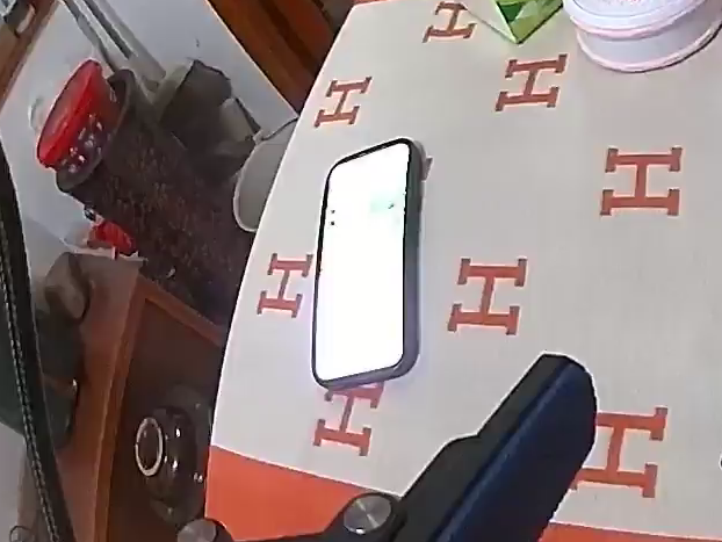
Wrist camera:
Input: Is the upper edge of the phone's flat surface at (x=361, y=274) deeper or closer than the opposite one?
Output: Deeper
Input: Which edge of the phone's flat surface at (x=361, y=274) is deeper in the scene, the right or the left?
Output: Left
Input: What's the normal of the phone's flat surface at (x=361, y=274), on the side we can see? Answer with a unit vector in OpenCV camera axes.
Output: [-0.58, -0.41, -0.70]
